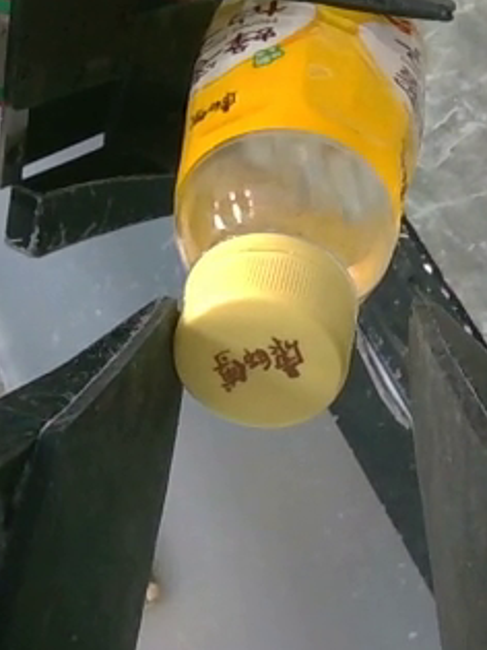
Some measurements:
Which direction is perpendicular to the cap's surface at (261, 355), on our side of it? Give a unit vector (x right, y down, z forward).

[-0.22, 0.48, -0.85]

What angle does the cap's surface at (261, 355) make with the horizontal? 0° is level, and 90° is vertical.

37°

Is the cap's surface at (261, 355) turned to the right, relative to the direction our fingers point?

no

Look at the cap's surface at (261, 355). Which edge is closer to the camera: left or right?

right

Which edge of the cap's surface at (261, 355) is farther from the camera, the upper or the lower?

lower

